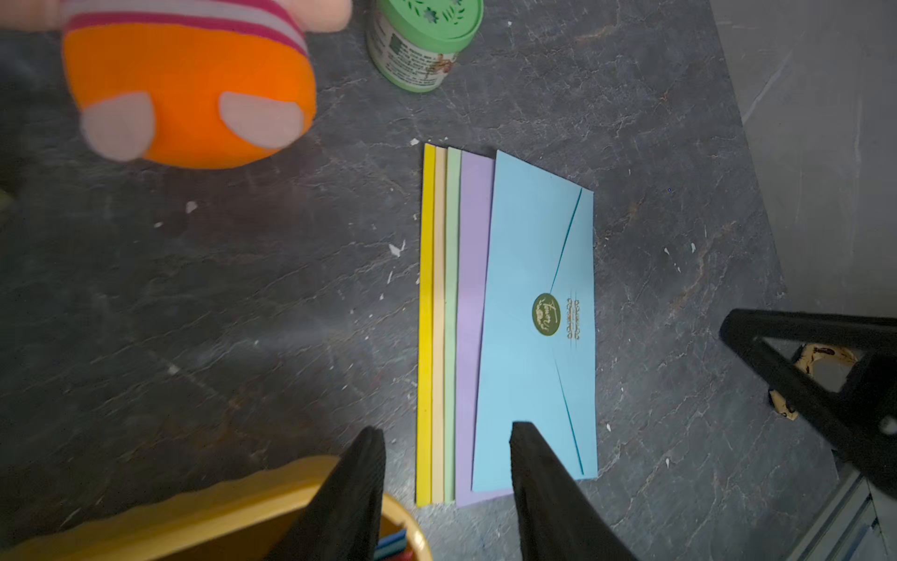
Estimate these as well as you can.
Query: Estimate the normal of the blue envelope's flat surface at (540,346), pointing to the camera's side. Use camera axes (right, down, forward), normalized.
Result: [0.41, -0.11, -0.91]
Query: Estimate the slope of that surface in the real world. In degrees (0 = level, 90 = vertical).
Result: 1°
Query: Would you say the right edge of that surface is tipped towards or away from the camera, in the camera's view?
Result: away from the camera
